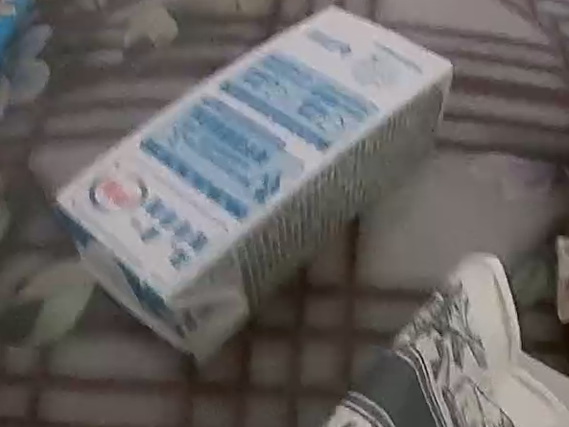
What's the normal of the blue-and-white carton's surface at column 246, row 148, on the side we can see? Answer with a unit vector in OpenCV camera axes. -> [-0.04, -0.60, -0.80]
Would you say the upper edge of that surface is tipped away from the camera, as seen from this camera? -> yes
